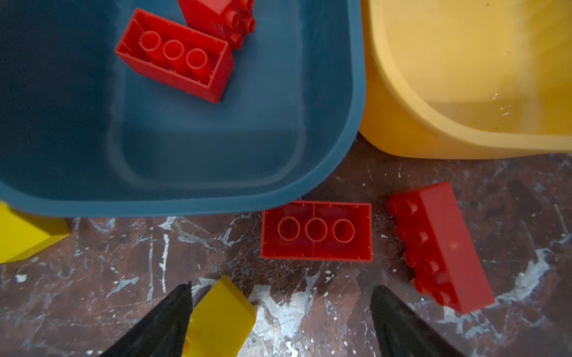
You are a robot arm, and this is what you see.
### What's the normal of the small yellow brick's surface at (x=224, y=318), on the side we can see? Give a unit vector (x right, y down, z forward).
(0.56, -0.62, -0.55)

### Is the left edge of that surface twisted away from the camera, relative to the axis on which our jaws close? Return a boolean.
False

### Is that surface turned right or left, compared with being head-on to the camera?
Right

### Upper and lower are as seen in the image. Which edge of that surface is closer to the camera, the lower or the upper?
The lower edge

